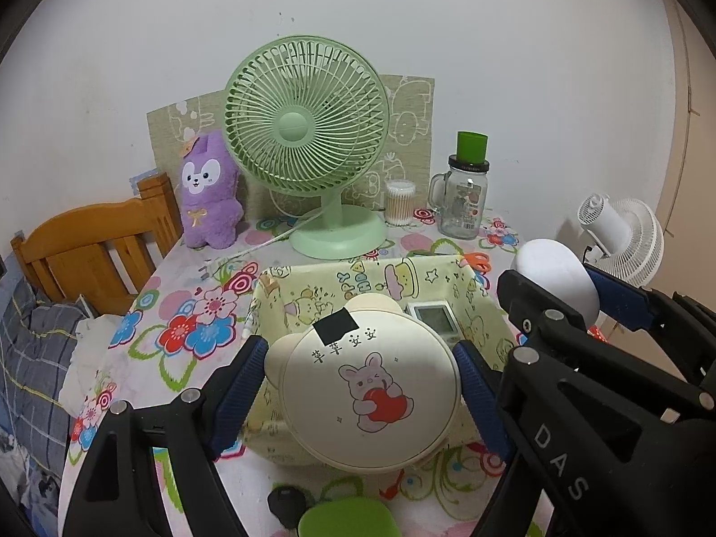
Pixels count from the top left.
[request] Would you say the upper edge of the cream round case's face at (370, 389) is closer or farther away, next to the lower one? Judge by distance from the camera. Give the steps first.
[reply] Normal (right, down, forward): (-0.02, -0.70, -0.71)
Result: Farther away
